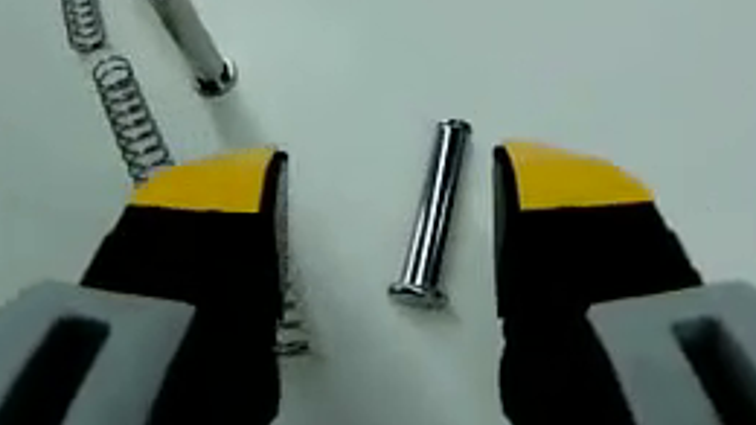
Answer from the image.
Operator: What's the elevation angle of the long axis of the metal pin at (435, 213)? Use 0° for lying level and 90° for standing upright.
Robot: 1°
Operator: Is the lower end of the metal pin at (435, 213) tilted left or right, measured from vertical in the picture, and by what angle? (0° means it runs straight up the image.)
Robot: 12° left
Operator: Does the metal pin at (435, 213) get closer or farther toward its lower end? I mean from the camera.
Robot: closer
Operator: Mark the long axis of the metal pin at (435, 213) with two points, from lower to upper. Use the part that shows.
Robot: (413, 305) and (454, 119)
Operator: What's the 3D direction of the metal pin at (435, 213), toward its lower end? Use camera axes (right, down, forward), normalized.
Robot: (-0.23, 0.93, -0.29)
